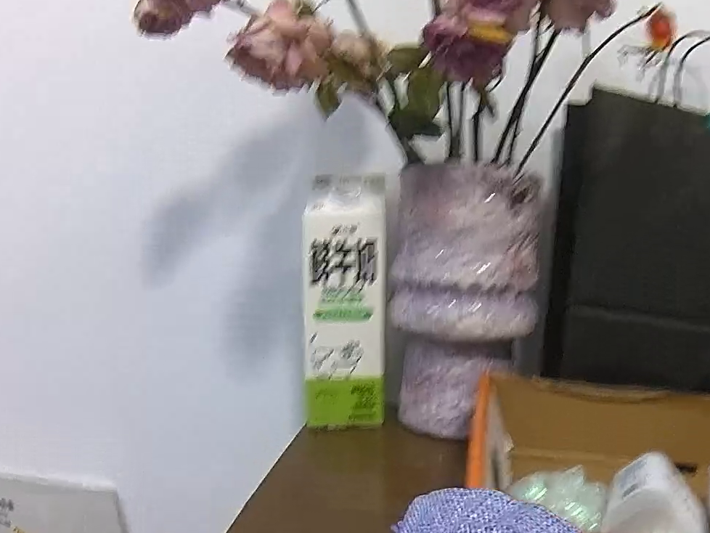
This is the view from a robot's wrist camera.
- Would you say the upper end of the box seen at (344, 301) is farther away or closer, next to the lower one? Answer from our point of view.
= closer
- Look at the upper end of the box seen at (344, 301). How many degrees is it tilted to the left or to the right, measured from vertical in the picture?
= 0°
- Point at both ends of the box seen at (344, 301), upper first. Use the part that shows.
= (347, 176) and (346, 426)
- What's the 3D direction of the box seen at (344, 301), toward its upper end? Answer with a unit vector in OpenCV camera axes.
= (0.00, -1.00, -0.07)
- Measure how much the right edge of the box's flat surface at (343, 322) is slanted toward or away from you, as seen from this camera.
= 3° toward
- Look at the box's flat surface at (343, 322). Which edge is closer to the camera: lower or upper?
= upper
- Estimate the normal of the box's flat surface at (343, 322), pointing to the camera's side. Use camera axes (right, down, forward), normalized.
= (-0.04, 0.08, -1.00)
